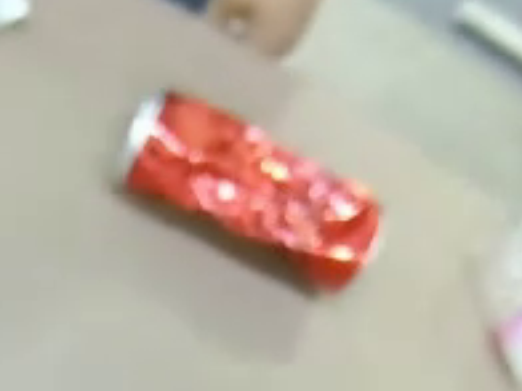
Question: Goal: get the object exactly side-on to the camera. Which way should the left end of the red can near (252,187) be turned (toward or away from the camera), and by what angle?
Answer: Turn it 8° away from the camera

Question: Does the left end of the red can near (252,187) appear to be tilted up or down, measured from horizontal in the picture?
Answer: Up

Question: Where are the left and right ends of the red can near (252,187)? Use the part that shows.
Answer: (129,126) and (374,253)

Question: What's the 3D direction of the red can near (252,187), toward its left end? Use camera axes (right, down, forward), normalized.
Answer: x=-0.88, y=-0.45, z=-0.15

